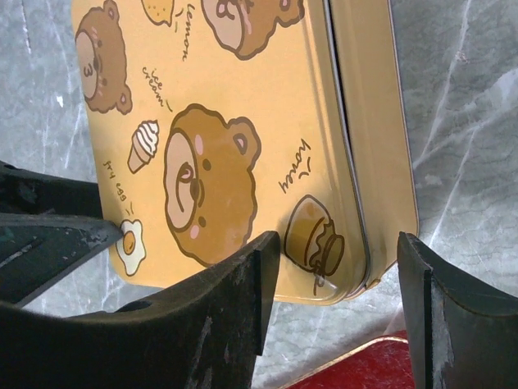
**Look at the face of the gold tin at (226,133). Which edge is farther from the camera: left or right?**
left

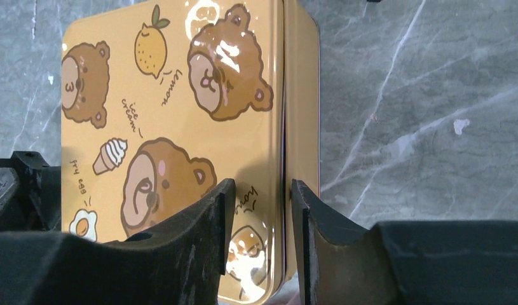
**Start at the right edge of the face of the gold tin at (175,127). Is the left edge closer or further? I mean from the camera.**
further

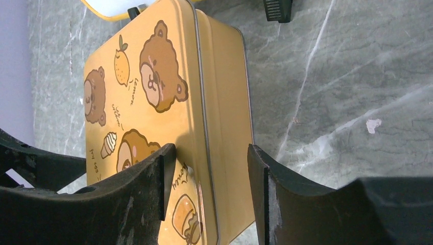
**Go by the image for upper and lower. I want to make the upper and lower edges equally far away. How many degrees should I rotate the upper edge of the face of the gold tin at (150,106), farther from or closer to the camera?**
turn it 3° farther from the camera

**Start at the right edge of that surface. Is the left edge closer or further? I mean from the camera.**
further

